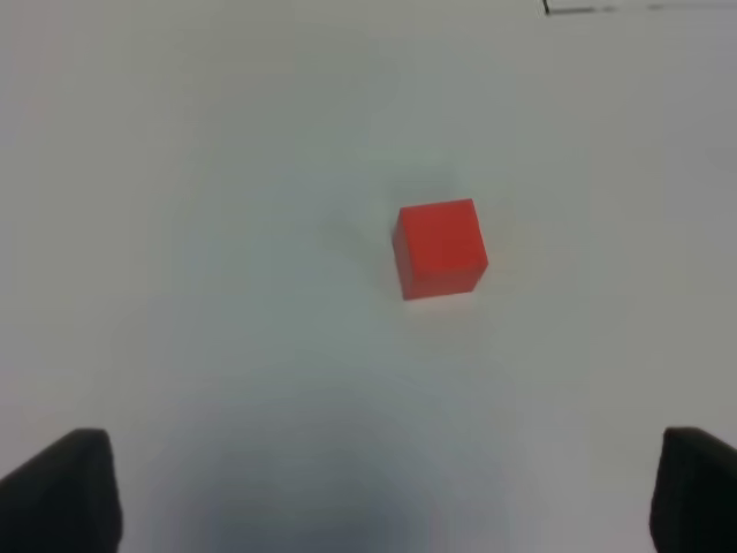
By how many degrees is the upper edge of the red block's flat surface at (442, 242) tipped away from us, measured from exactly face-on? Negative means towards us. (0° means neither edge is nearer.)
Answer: 25
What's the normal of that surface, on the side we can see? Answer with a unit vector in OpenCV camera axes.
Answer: (0.00, -0.38, -0.92)
